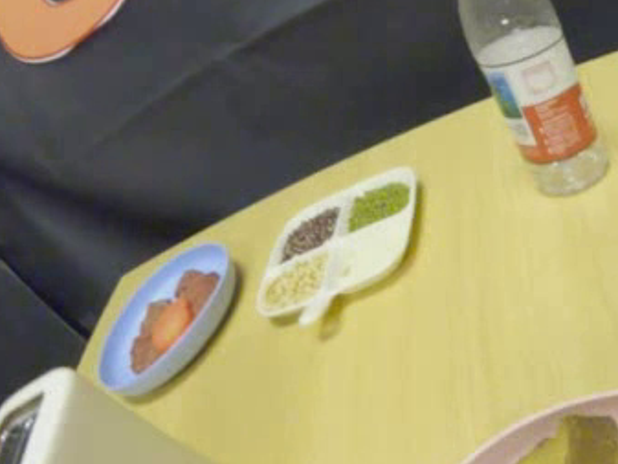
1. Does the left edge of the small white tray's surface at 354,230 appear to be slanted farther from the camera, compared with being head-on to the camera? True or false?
True
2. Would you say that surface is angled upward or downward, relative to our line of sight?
Up
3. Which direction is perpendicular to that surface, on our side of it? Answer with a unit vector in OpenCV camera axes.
(-0.56, -0.71, -0.43)
